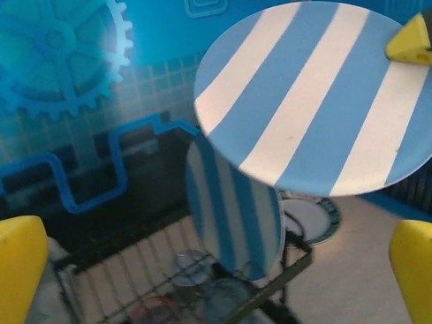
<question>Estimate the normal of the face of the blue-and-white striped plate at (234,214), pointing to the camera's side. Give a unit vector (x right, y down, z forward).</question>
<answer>(-0.81, 0.19, -0.55)</answer>
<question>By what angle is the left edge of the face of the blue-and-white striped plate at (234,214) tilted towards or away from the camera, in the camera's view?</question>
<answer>54 deg away</answer>
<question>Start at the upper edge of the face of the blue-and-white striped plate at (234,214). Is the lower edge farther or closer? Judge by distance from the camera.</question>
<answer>farther</answer>
